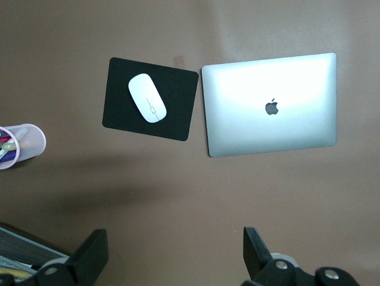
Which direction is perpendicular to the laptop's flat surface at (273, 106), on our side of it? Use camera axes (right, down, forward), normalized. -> [-0.02, 0.14, -0.99]
